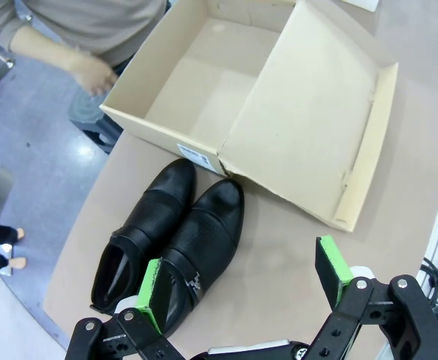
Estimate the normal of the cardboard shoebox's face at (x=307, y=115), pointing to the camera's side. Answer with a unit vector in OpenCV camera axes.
x=0.37, y=0.01, z=-0.93
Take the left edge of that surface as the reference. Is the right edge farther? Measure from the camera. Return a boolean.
true
